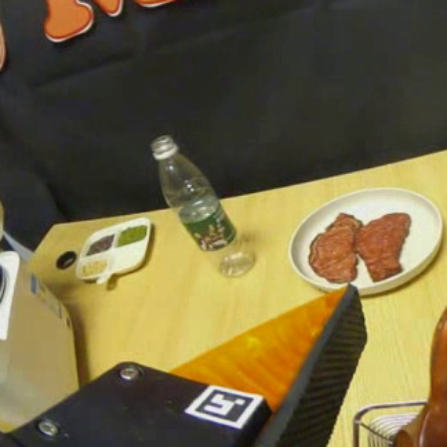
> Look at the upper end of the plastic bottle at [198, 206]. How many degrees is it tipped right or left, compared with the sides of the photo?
left by 33°
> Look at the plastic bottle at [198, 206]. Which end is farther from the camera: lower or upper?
the lower end
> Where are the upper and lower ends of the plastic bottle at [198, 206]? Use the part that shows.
[158, 137] and [245, 272]
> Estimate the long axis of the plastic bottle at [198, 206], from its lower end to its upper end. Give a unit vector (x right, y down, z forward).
x=-0.46, y=-0.79, z=-0.41
